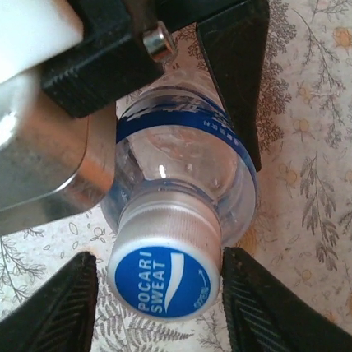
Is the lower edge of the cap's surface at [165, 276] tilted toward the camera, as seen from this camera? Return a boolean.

False

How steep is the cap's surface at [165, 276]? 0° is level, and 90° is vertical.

23°.

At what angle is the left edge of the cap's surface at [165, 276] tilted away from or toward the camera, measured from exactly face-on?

Away from the camera by 4°.

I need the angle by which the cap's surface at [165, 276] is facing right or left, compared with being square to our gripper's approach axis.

Left by 5°.

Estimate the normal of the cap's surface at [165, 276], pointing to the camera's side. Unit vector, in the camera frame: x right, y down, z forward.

(-0.02, 0.34, -0.94)

